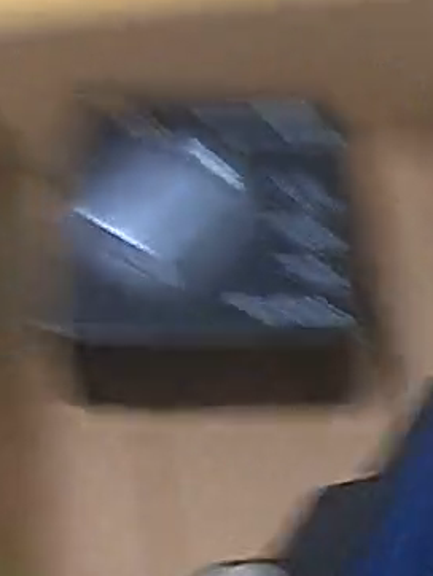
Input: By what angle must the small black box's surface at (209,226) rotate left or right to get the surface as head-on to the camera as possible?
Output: turn it 2° right
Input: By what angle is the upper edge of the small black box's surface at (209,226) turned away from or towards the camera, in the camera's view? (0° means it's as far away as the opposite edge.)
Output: 38° away
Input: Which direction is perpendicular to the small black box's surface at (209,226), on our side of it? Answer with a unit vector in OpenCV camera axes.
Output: x=-0.04, y=-0.56, z=-0.83
